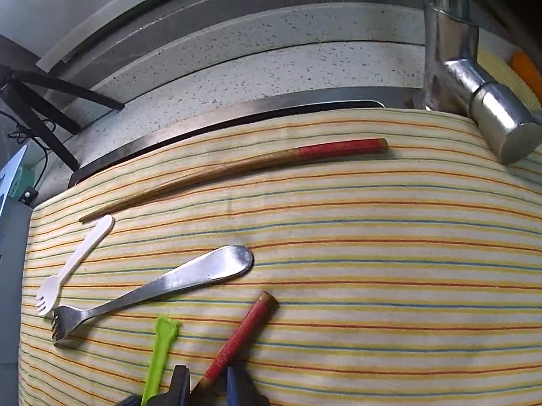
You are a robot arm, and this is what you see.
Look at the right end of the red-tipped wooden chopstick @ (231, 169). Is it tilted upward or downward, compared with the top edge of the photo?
upward

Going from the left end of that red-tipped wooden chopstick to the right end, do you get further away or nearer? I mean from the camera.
nearer

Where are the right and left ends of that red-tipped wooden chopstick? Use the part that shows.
(388, 145) and (79, 222)

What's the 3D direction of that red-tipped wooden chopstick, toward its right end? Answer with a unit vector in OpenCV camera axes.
x=0.96, y=-0.17, z=-0.22

